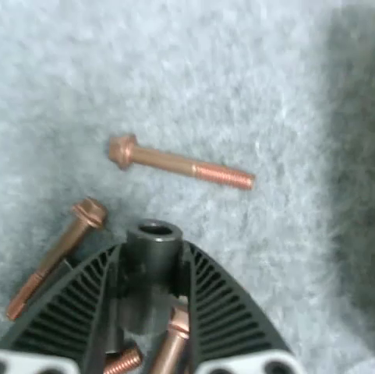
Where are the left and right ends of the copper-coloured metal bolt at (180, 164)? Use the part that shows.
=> (108, 146) and (253, 183)
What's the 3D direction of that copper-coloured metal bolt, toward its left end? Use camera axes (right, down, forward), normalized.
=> x=-0.95, y=-0.25, z=0.16
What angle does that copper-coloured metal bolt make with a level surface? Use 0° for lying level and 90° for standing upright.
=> 5 degrees
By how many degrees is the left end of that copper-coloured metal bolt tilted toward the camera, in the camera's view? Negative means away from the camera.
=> -12
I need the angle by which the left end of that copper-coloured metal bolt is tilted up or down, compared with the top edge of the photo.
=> up by 14 degrees
